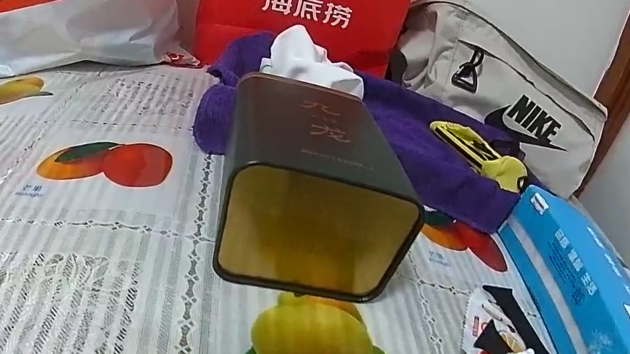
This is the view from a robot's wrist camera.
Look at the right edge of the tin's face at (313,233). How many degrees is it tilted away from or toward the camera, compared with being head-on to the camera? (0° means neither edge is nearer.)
Away from the camera by 7 deg.
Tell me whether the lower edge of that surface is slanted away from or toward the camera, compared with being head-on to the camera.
Away from the camera.
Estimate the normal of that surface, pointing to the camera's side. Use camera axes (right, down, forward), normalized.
(0.11, 0.52, -0.85)
